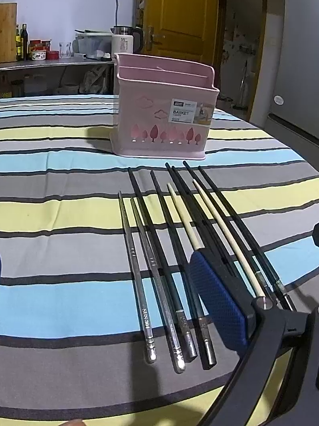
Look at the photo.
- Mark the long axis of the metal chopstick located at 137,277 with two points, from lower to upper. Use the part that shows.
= 153,362 and 118,191
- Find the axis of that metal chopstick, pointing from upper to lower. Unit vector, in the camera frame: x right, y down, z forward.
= [0.26, 0.66, -0.70]
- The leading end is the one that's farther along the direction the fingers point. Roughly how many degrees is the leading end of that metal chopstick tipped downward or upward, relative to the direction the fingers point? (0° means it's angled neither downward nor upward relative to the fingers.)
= up by 19 degrees
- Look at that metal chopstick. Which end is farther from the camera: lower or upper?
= upper
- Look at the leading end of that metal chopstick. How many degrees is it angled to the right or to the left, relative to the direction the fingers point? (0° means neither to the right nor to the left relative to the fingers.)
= left by 3 degrees
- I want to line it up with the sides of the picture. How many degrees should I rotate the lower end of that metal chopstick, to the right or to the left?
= turn it left by 11 degrees
